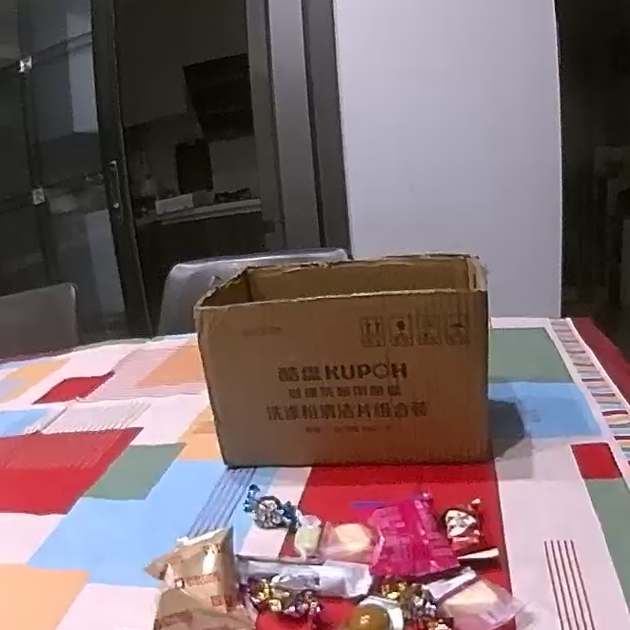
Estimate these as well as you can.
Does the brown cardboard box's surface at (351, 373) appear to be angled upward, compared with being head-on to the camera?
No.
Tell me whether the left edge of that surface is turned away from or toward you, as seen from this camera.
Away from me.
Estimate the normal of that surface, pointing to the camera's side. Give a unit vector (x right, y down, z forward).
x=-0.19, y=0.31, z=-0.93
